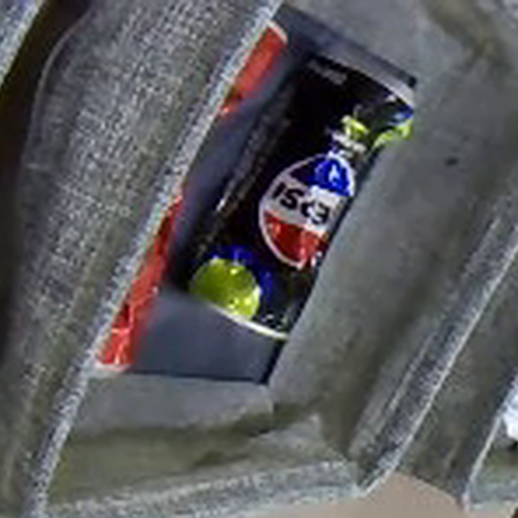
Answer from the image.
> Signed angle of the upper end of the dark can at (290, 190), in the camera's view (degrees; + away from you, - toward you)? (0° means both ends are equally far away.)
3
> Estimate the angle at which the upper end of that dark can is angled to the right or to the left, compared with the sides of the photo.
to the right by 30 deg
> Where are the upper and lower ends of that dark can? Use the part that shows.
(363, 70) and (223, 314)
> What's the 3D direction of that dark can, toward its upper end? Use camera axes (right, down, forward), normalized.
x=0.45, y=-0.89, z=0.00
